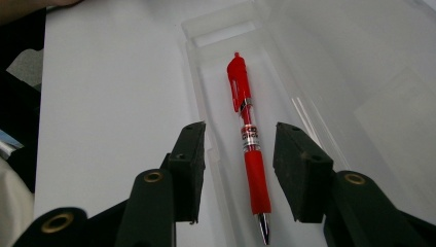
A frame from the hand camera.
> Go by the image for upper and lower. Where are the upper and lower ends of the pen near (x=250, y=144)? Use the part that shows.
(x=234, y=53) and (x=269, y=244)
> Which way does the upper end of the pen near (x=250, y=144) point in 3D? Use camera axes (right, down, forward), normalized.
x=-0.09, y=-0.86, z=0.50
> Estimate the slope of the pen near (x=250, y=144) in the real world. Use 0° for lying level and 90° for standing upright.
0 degrees
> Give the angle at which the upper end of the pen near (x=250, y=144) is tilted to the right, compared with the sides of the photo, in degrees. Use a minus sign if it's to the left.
-10
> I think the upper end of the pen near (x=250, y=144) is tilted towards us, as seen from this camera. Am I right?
no
